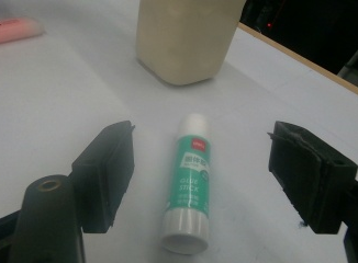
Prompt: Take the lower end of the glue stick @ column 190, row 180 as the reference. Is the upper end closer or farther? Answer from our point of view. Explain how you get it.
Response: Ends: upper column 195, row 114; lower column 184, row 254
Axis, lower to upper (right, down, forward): x=0.10, y=-0.72, z=0.69
Result: farther

